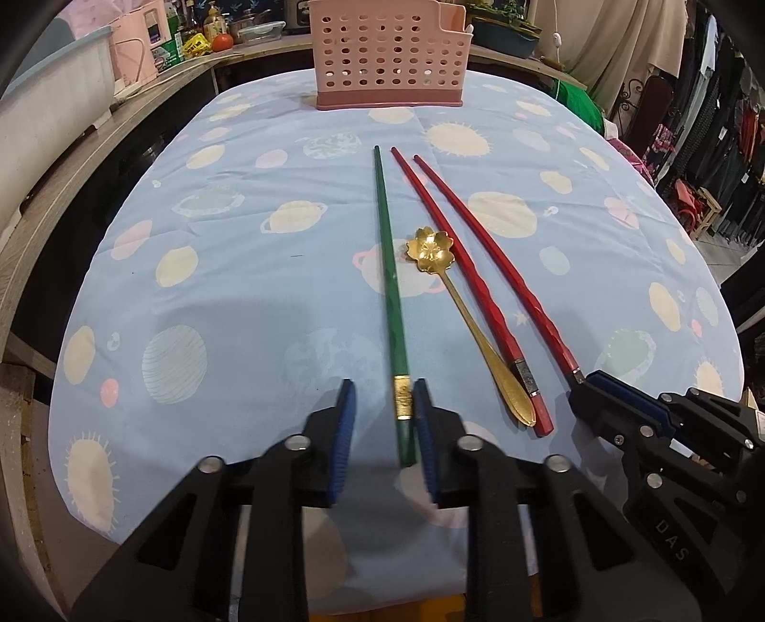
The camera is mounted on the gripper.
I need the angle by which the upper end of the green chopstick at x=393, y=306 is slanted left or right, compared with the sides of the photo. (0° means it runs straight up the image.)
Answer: 6 degrees left
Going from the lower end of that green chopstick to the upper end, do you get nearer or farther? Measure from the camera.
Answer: farther
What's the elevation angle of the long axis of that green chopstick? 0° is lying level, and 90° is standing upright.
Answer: 0 degrees
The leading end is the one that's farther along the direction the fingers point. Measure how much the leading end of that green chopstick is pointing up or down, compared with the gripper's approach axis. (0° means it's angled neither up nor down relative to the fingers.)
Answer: 45 degrees up
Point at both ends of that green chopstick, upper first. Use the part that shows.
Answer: x=376, y=146 and x=408, y=466
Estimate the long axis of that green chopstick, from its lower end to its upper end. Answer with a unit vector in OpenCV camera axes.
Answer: (-0.07, -0.87, 0.49)
